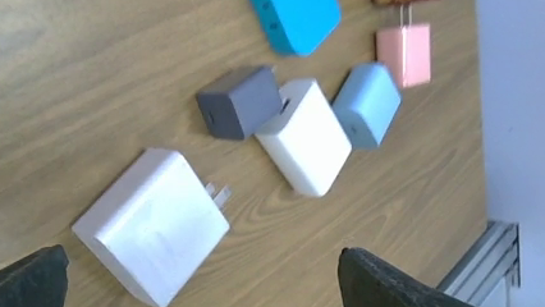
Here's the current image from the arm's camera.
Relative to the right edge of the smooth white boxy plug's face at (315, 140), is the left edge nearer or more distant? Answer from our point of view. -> nearer
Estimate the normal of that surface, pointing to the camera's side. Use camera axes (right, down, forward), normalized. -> (0.73, 0.06, -0.68)
